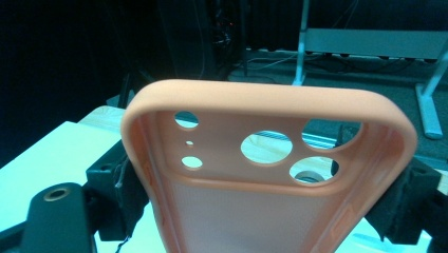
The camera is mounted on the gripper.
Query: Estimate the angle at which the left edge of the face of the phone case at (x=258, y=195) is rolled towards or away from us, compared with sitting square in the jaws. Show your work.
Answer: Normal (right, down, forward): (-0.09, 0.57, -0.82)
Line between the fingertips: (1.00, 0.01, 0.01)
Result: Away from us by 5°.
